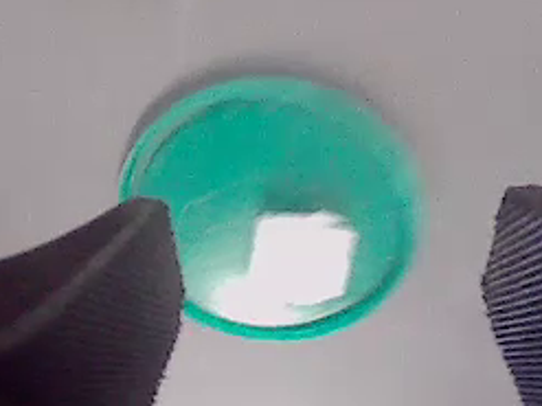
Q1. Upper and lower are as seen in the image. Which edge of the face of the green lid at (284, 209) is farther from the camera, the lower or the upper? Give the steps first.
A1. Normal (right, down, forward): [0.08, 0.26, -0.96]
Result: the lower edge

